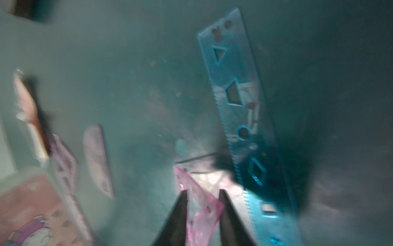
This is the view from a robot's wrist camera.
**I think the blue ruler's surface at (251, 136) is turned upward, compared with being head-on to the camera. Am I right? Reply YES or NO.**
NO

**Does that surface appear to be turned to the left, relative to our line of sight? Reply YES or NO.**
YES

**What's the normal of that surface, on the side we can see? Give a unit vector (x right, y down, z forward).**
(-0.50, 0.19, -0.85)

